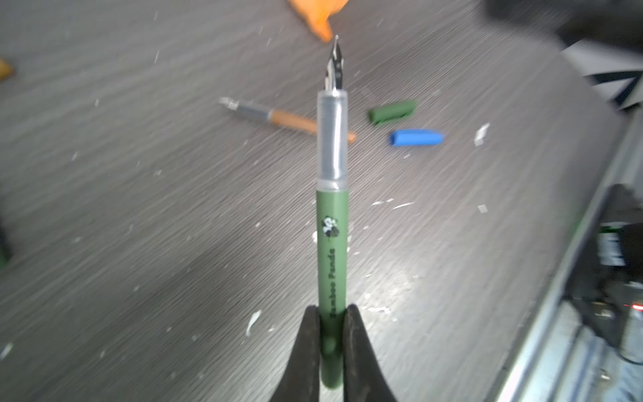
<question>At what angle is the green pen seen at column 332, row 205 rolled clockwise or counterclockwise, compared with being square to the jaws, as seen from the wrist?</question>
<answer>Clockwise by 1 degree</answer>
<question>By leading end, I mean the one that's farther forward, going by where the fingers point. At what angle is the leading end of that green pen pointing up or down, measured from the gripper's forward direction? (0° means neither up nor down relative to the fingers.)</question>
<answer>Up by 74 degrees</answer>
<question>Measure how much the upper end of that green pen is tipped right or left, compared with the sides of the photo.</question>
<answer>Right by 1 degree</answer>
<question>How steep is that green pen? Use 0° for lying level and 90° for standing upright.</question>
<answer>26 degrees</answer>
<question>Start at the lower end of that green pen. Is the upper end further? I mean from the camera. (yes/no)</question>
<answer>No</answer>
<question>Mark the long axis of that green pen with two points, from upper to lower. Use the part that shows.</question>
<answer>column 334, row 36 and column 330, row 388</answer>
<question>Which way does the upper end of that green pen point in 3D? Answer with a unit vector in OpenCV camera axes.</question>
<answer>[0.00, -0.98, -0.22]</answer>
